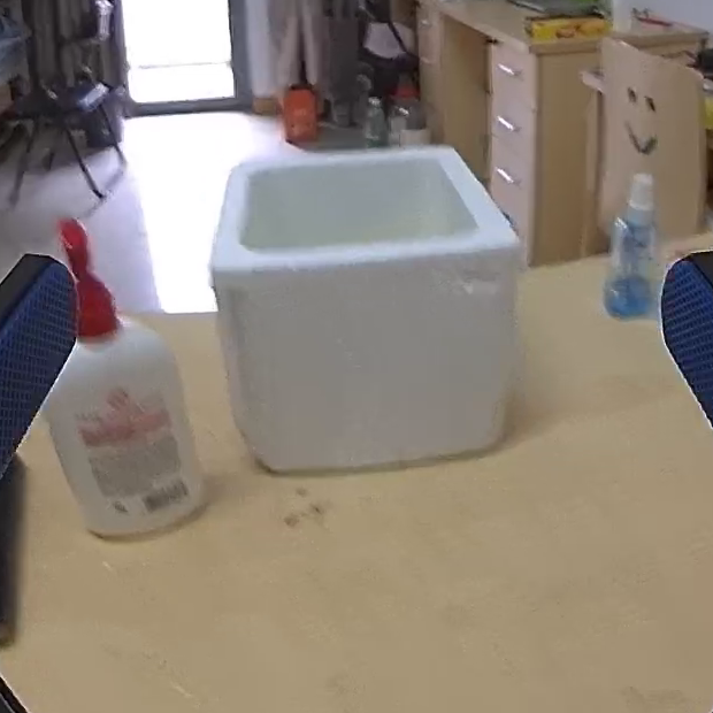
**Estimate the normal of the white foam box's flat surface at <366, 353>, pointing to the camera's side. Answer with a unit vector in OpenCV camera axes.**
x=0.12, y=0.57, z=-0.81

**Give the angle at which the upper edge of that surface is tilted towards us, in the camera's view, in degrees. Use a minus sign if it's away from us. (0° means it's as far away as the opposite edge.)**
35

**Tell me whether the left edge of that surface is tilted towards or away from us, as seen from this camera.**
towards us

